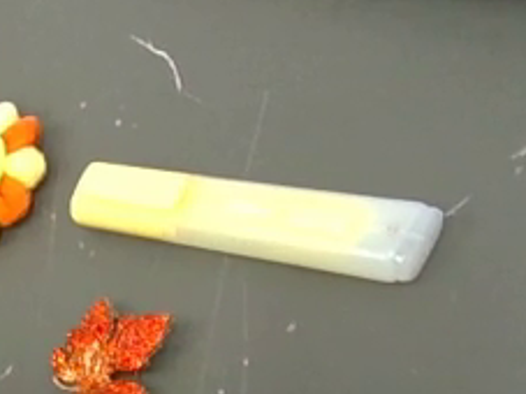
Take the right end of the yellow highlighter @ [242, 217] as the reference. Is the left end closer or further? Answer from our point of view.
Further
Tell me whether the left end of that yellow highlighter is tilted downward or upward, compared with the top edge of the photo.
Upward
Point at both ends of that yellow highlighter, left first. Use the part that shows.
[74, 189] and [433, 250]
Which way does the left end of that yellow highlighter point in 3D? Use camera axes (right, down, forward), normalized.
(-0.89, -0.20, 0.41)
